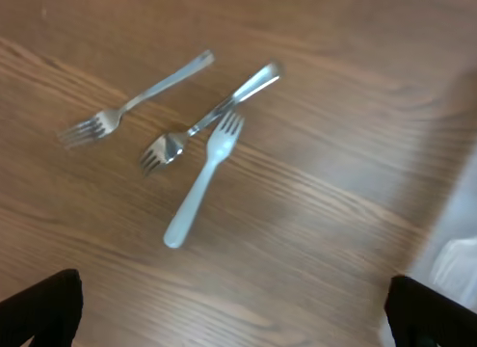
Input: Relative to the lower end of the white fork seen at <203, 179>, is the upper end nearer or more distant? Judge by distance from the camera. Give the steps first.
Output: Ends: upper <237, 113>; lower <169, 247>
Axis, lower to upper (right, down, forward): (0.46, -0.88, -0.09)
Result: nearer
